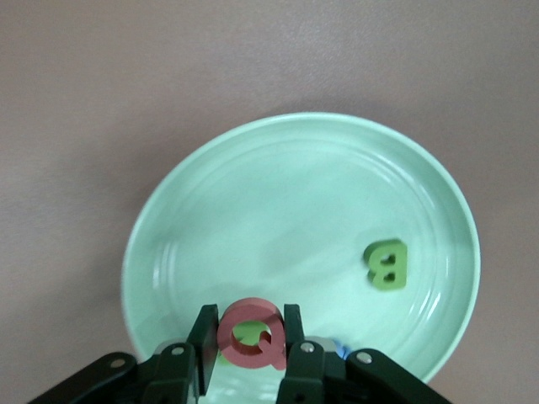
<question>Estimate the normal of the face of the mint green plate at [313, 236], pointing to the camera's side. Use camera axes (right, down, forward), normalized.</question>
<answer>(0.05, 0.27, -0.96)</answer>
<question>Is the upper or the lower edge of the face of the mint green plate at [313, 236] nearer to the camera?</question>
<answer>Upper</answer>
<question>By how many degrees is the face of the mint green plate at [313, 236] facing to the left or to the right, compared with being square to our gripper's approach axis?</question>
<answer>3 degrees right</answer>
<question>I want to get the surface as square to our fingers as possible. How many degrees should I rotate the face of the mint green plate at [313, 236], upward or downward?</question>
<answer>Turn it 9 degrees up</answer>
